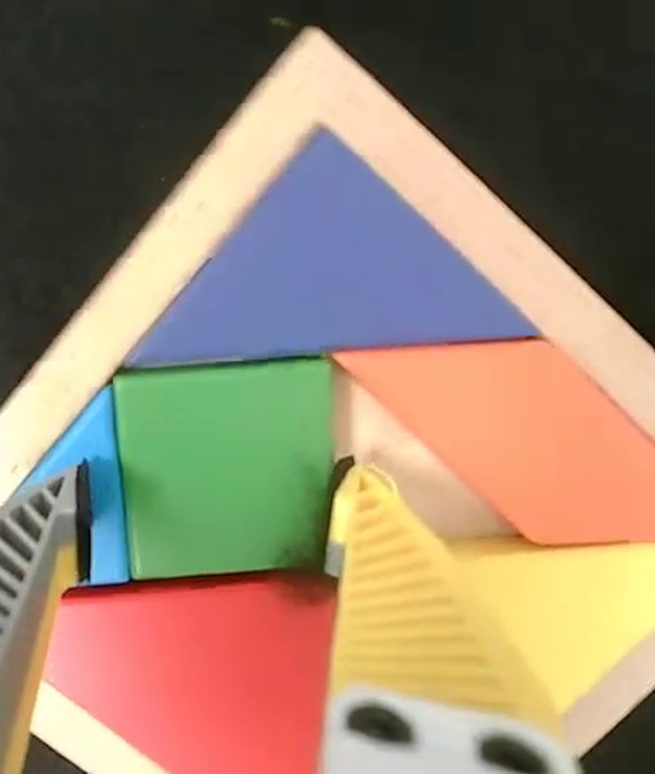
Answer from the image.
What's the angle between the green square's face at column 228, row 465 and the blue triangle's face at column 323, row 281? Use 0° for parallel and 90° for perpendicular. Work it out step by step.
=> Normal (right, down, forward): (0.26, 0.21, -0.94)
Other normal: (0.23, 0.25, -0.94)
Result: 3°.
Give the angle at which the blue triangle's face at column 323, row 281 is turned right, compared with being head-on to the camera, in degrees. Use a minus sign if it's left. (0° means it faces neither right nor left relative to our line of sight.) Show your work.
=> Normal (right, down, forward): (0.23, 0.25, -0.94)
Result: 13
